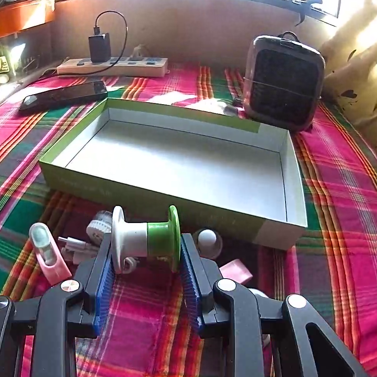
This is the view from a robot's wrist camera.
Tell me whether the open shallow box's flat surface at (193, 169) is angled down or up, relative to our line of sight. Up.
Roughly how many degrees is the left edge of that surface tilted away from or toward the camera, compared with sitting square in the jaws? 2° away from the camera.
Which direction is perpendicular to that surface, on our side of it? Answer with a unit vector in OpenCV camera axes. [0.10, -0.68, -0.73]
